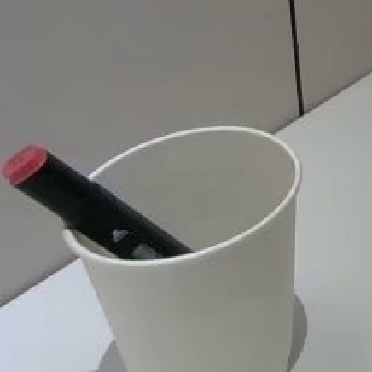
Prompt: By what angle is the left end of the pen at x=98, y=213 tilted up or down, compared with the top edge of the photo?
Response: 32 deg up

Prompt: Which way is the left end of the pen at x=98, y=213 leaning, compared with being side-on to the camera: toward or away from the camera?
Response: toward

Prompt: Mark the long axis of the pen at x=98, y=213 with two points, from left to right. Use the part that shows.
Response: x=9, y=159 and x=180, y=264

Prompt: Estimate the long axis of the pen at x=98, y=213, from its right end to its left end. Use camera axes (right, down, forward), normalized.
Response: (-0.68, -0.55, -0.48)

